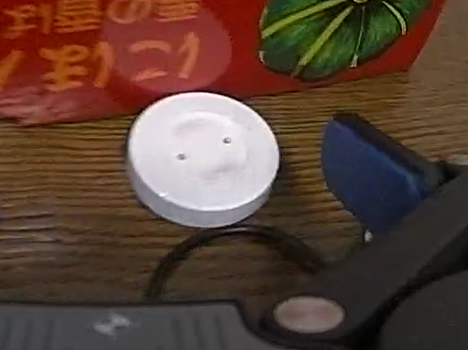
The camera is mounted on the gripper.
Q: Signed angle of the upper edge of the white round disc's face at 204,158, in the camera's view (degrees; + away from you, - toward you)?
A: 35
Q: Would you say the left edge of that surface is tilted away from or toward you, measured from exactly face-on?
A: toward me
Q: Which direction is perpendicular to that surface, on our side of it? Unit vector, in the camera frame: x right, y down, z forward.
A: [0.18, -0.55, -0.81]
